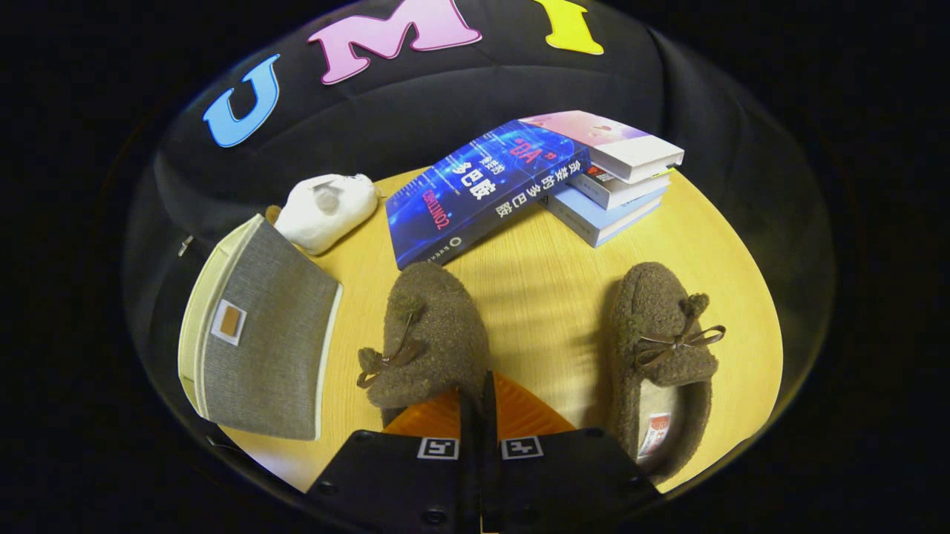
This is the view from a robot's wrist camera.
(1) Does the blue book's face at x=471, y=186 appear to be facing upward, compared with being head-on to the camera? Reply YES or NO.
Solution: YES
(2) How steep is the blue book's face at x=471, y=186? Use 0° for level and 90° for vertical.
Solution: 16°
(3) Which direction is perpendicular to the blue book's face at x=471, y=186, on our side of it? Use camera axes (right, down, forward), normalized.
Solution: (-0.46, -0.41, -0.79)
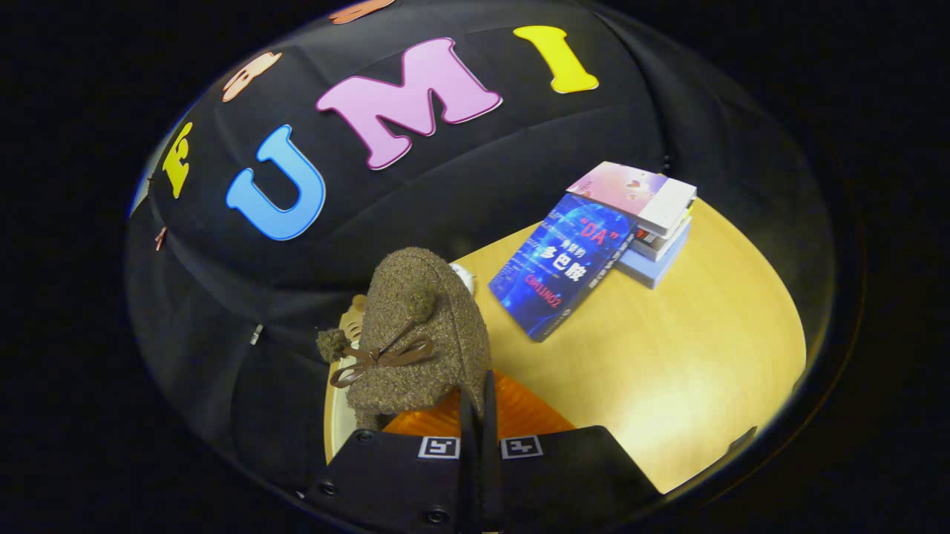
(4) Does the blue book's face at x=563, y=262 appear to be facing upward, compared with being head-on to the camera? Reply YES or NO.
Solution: YES
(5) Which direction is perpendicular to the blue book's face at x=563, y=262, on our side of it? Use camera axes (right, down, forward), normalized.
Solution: (-0.68, -0.41, -0.61)
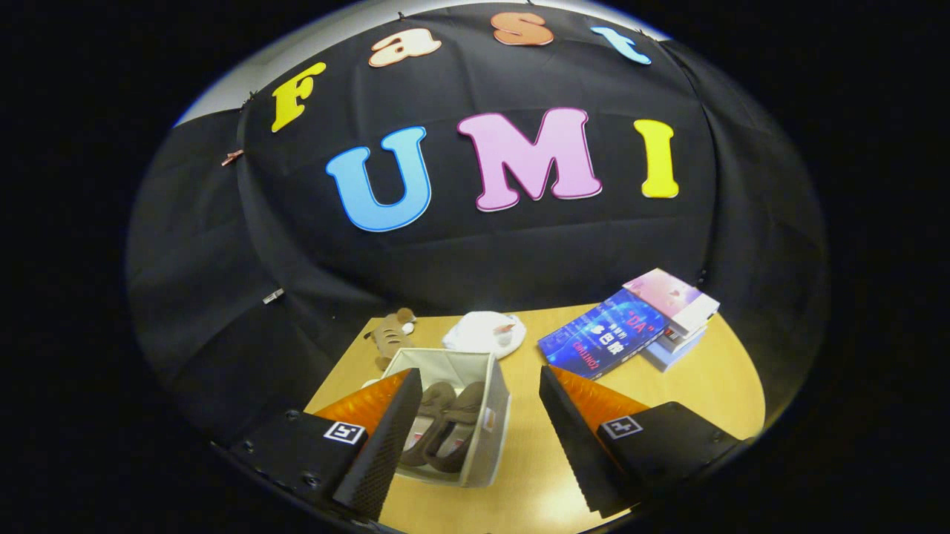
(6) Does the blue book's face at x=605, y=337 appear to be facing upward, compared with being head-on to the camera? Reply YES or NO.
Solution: YES
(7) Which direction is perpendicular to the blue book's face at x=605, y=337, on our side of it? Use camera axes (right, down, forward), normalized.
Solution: (-0.48, -0.77, -0.42)
